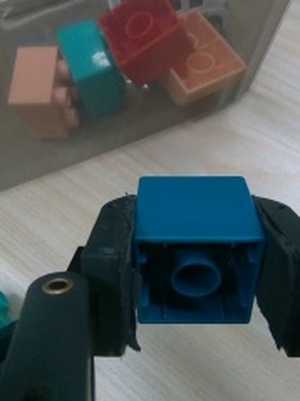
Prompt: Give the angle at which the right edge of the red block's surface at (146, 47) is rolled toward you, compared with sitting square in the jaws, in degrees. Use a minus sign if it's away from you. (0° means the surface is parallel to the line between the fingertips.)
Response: -23

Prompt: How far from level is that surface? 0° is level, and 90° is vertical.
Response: 85°.

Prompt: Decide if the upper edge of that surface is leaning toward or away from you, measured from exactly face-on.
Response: Toward me.

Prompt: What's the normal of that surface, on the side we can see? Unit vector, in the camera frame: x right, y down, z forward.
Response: x=0.38, y=0.88, z=-0.27

